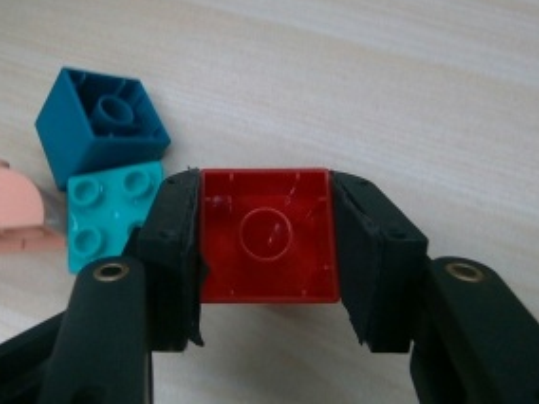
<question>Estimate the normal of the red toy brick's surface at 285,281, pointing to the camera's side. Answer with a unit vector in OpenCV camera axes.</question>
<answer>x=0.06, y=-0.33, z=-0.94</answer>
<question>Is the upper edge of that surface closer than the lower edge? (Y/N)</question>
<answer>N</answer>
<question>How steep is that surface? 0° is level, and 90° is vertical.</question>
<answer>4 deg</answer>
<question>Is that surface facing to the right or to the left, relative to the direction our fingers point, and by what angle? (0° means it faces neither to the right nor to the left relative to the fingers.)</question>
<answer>3 deg to the left</answer>
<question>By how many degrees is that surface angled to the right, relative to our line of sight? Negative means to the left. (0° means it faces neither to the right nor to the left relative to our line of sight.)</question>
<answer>6</answer>
